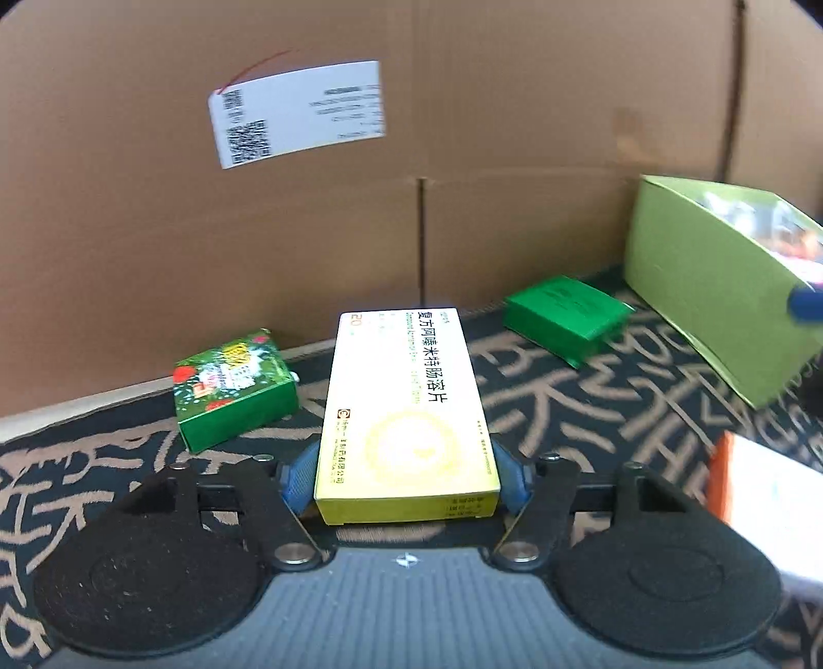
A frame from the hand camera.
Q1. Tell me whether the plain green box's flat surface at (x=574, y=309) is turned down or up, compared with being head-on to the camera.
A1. Up

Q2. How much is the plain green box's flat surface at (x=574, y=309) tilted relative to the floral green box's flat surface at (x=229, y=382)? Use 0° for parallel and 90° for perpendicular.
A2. 0°

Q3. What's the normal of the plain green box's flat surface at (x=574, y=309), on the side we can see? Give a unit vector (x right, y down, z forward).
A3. (-0.03, -0.83, -0.56)

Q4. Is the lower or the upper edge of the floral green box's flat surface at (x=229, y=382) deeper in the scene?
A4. Upper

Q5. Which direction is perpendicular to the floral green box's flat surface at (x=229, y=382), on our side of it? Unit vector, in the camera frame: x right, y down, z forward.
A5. (-0.03, -0.83, -0.55)

